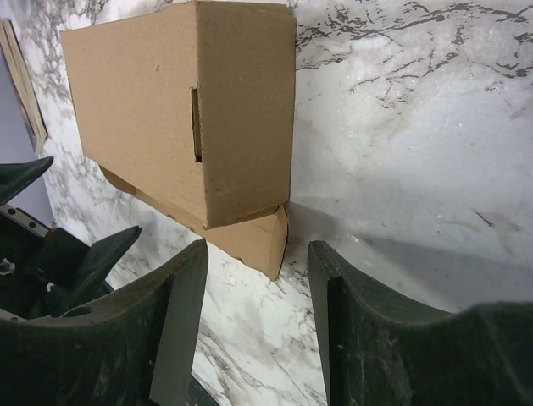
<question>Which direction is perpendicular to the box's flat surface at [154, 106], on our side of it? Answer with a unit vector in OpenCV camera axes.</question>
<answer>(-0.74, 0.24, -0.63)</answer>
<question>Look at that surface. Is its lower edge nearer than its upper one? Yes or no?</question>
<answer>no</answer>
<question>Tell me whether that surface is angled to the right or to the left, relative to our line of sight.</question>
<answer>left</answer>
